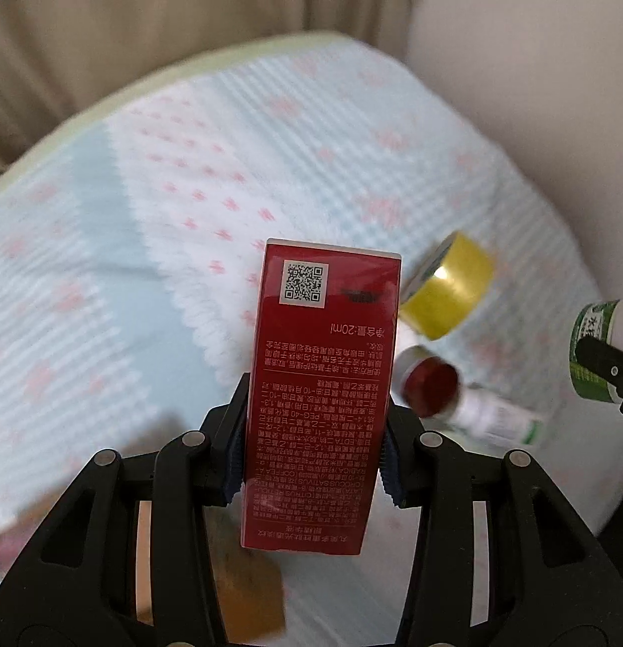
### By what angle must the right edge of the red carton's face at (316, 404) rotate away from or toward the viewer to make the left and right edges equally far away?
turn it toward the viewer by 1°

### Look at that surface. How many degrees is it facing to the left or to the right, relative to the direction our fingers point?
0°

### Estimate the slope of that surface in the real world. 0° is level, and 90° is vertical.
12°

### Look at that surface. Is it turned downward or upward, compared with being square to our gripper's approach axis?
up

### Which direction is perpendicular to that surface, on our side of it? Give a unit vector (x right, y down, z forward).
x=0.01, y=-0.04, z=-1.00

